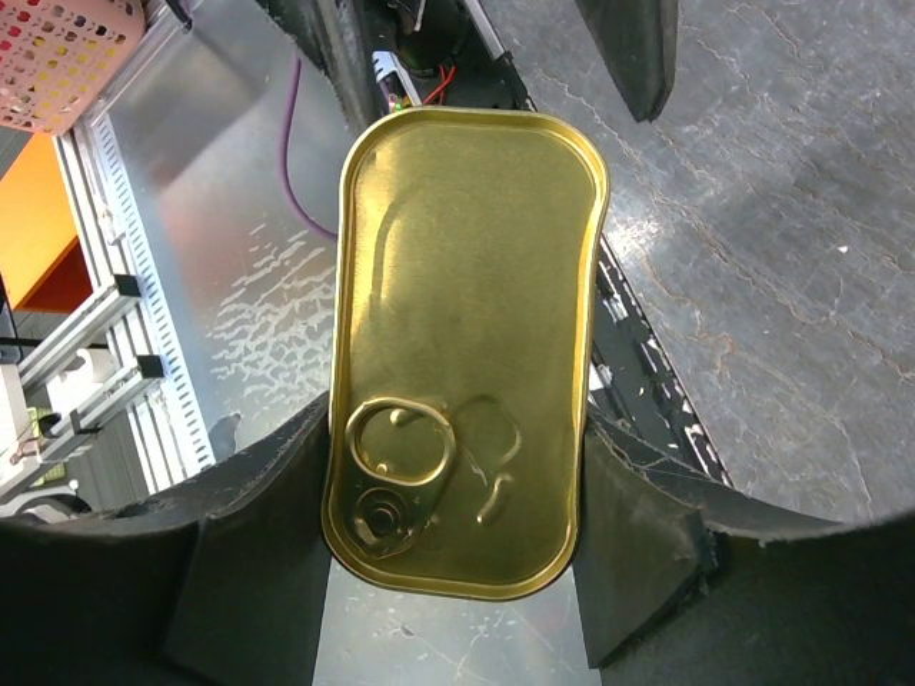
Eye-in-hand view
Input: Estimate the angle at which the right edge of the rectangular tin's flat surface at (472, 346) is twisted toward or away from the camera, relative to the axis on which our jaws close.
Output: Toward by 5 deg.
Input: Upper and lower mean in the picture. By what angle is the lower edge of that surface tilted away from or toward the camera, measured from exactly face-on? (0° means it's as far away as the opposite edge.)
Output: 0 deg.
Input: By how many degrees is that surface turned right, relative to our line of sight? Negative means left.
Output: -3
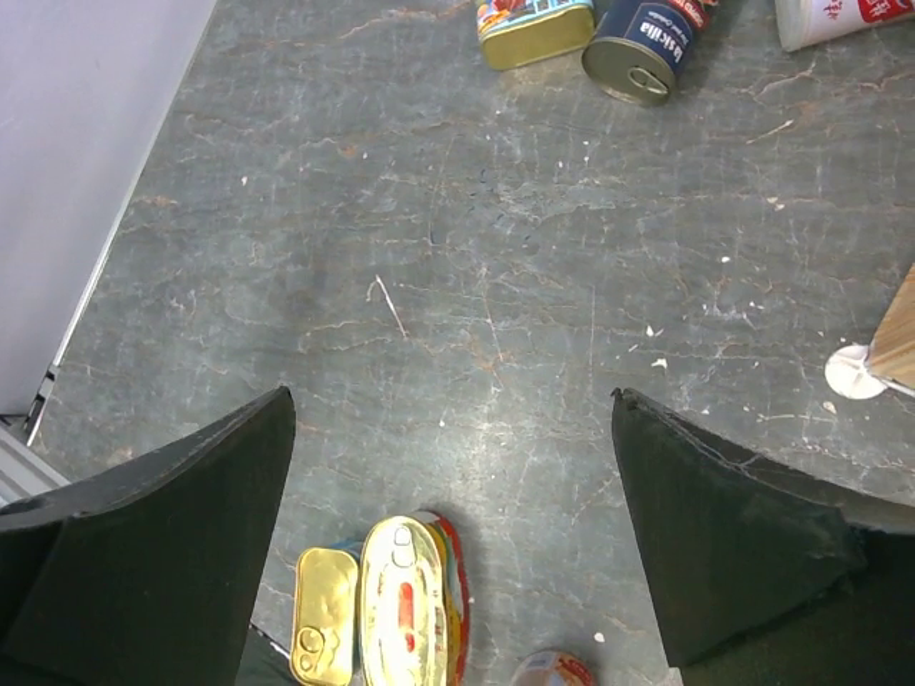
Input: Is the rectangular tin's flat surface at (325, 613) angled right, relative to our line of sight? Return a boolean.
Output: False
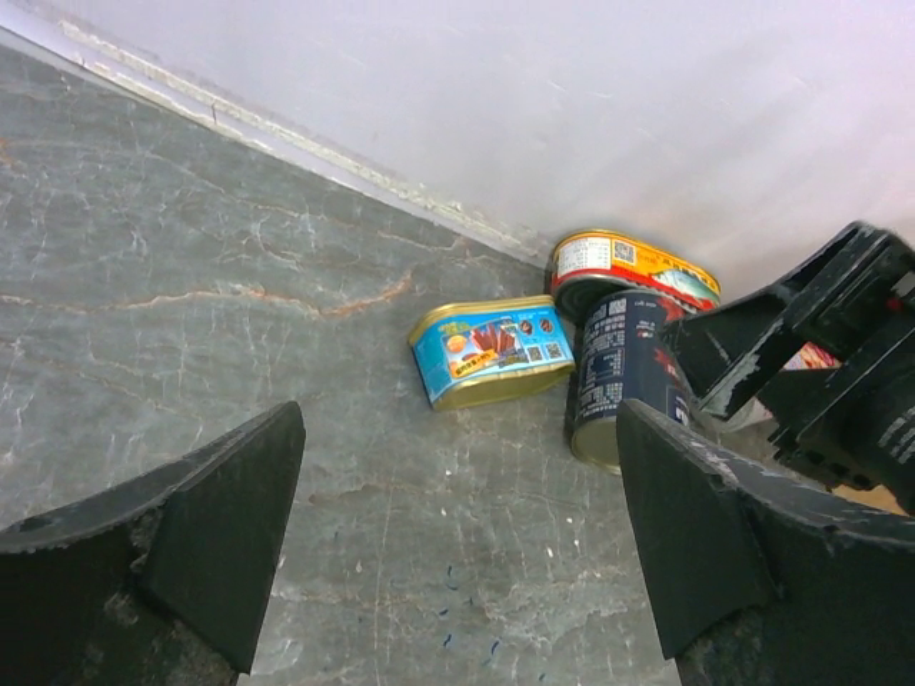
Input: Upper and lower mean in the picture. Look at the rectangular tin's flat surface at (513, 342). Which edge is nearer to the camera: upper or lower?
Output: Lower.
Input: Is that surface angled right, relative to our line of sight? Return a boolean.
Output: True
